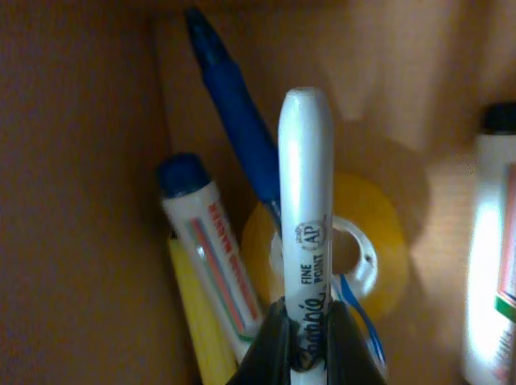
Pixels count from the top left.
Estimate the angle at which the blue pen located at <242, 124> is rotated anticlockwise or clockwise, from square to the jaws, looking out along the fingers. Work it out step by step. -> Ends: upper <193, 6>; lower <285, 225>
Axis, lower to upper (right, down, forward): (-0.39, -0.92, 0.01)
Fingers: (0.14, -0.42, 0.90)
Result: 24 degrees anticlockwise
